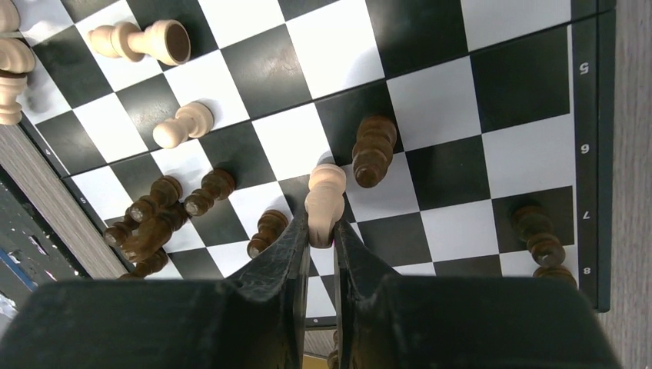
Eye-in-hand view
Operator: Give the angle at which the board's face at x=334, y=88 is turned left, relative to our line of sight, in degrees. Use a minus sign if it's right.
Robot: 11
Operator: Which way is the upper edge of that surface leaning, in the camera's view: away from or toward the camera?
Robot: toward
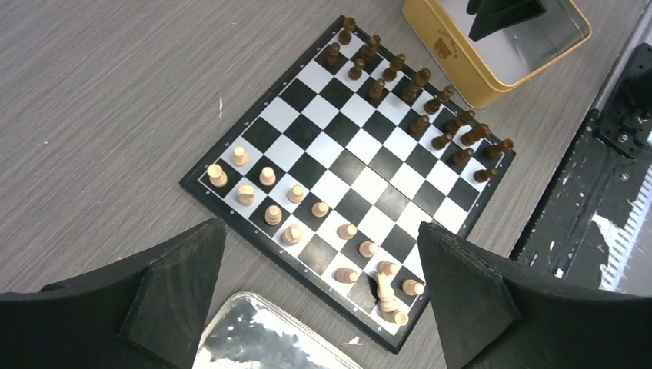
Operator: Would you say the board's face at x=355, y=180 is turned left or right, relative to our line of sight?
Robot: right
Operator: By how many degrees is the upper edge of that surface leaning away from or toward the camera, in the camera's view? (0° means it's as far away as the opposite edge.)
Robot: 15° away
